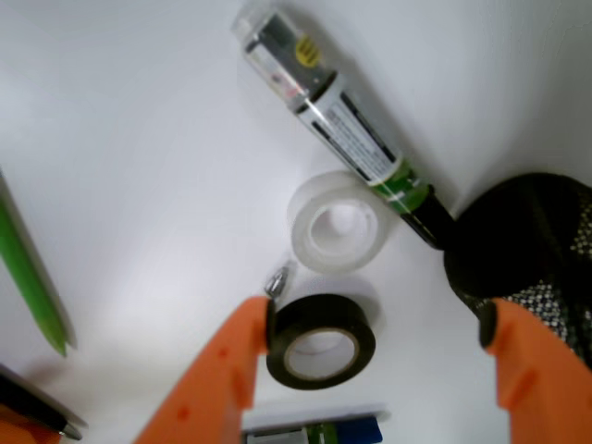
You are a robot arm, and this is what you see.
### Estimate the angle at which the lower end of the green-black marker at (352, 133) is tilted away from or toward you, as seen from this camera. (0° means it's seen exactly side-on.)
away by 25 degrees

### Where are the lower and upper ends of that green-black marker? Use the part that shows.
(449, 244) and (244, 9)

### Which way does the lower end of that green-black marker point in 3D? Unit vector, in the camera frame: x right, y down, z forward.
x=0.70, y=0.58, z=0.41

